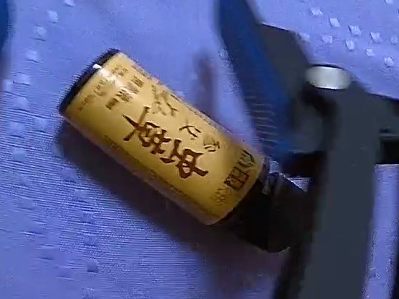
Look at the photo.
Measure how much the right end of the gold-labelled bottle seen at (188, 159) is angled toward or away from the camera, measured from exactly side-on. Away by 12°.
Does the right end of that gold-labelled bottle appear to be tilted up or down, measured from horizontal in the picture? Down.
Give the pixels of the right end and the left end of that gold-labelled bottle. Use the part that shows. (299, 234) and (82, 73)
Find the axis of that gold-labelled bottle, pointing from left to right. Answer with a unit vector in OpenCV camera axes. (0.76, 0.62, 0.20)
